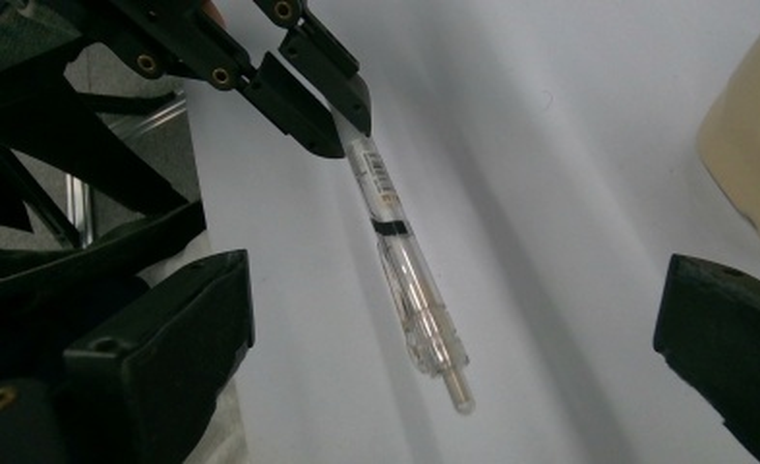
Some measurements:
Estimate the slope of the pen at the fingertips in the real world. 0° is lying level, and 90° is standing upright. 3°
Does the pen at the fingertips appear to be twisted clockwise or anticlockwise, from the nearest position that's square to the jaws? anticlockwise
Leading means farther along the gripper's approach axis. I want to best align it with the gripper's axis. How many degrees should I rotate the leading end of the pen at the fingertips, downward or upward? turn it 44° down
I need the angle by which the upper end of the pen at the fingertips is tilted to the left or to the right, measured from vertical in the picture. 21° left
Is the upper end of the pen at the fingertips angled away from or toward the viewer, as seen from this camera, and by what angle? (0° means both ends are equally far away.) 27° away
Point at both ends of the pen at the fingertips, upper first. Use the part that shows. [344, 106] and [464, 414]
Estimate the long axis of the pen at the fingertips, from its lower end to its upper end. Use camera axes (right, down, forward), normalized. x=-0.31, y=-0.83, z=0.47
